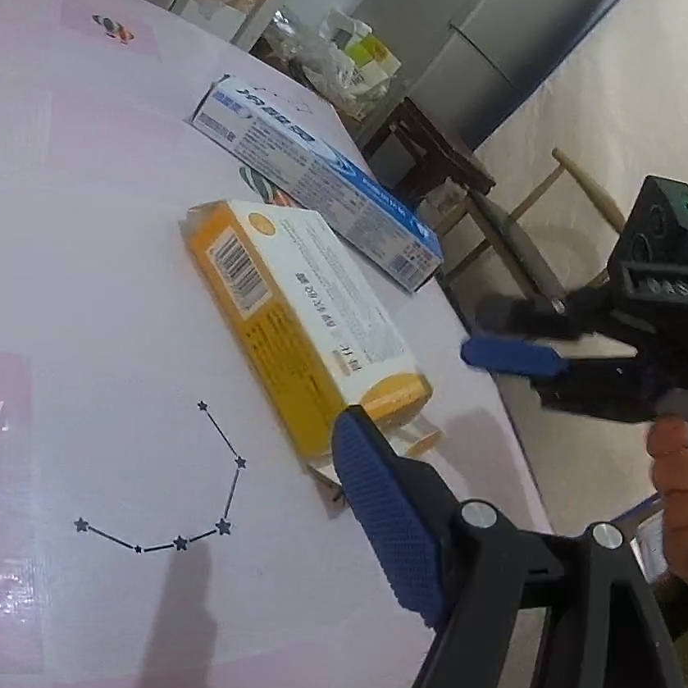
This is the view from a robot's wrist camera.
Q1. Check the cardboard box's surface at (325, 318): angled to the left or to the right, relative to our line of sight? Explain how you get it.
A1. Normal (right, down, forward): [0.65, -0.54, -0.53]
Result: to the right

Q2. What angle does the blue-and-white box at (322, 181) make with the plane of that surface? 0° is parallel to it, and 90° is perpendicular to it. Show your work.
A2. Ends: right (432, 275); left (206, 95)
Axis, left to right (right, down, forward): [0.74, 0.60, 0.30]
Other normal: [0.65, -0.54, -0.53]
Result: 0°

